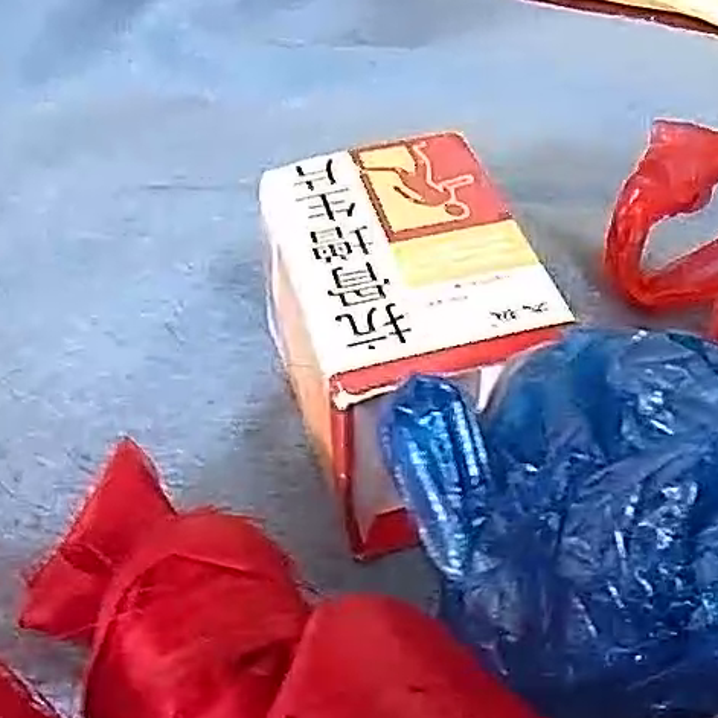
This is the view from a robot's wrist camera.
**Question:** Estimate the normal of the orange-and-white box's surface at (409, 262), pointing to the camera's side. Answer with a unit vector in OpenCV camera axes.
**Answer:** (-0.05, -0.73, -0.68)

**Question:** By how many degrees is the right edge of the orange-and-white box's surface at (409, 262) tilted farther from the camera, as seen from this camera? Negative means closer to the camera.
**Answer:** 0

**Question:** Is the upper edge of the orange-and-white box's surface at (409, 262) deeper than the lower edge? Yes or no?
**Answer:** Yes.

